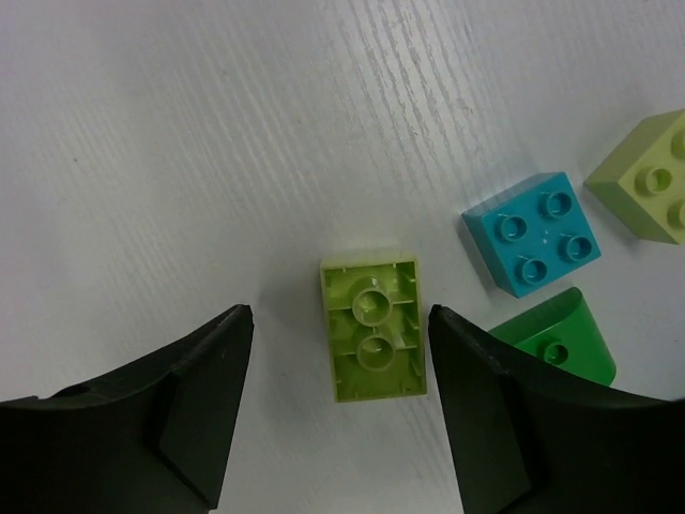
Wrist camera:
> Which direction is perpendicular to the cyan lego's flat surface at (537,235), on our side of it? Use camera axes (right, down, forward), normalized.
[0.00, 0.16, -0.99]
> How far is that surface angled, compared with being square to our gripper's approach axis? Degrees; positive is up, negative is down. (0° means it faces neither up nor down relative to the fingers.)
40
